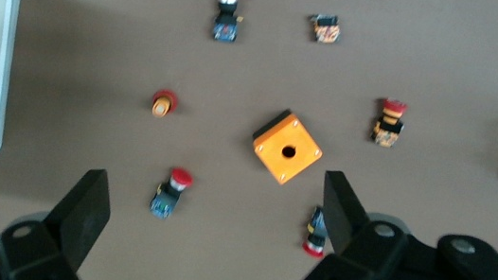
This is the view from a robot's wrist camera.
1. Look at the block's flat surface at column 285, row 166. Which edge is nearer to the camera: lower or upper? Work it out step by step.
Normal (right, down, forward): x=0.05, y=0.34, z=-0.94
Result: Upper.
